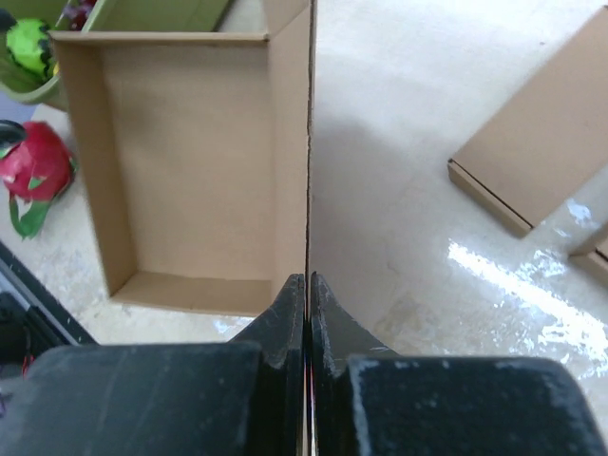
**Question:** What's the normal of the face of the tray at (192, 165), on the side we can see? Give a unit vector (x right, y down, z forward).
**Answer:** x=-0.18, y=0.38, z=-0.91

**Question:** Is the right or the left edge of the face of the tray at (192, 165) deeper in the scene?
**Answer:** the left edge

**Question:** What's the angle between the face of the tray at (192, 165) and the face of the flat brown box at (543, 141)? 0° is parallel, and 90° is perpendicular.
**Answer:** 33°

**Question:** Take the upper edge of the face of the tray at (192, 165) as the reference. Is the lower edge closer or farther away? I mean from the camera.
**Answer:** farther away

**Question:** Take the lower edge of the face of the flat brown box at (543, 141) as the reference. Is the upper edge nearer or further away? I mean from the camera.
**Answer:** further away

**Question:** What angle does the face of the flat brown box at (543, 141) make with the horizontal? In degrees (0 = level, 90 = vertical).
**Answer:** 0°

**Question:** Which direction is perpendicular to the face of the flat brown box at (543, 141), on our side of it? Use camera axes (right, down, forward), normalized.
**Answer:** x=-0.40, y=-0.13, z=-0.91

